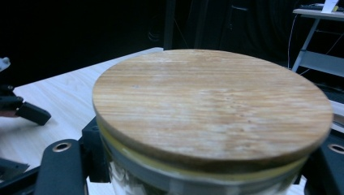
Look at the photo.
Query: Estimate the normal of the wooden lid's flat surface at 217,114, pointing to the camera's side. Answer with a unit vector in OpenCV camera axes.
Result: x=0.03, y=-0.83, z=-0.56
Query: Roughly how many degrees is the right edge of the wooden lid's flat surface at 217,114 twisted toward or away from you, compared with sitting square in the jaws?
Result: 1 degree away
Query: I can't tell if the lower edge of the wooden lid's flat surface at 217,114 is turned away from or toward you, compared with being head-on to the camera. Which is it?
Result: Toward
